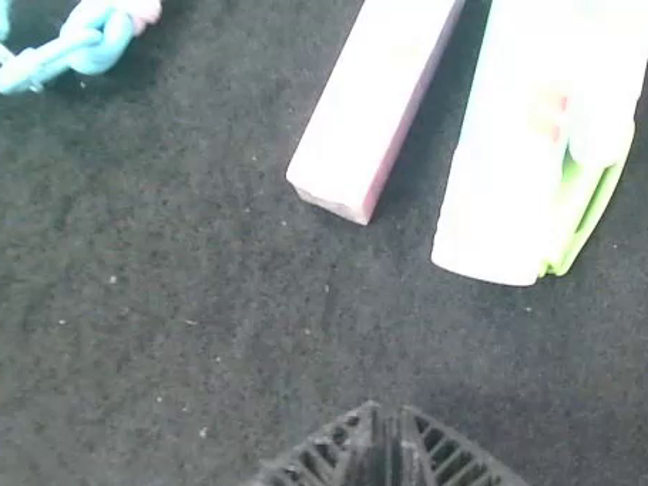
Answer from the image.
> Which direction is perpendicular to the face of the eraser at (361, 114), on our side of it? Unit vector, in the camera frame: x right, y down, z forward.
[-0.21, -0.20, -0.96]
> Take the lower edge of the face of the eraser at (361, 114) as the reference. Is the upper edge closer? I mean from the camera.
Nope.
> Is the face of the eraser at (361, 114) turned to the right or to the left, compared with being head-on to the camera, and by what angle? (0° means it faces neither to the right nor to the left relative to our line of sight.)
To the left by 10 degrees.
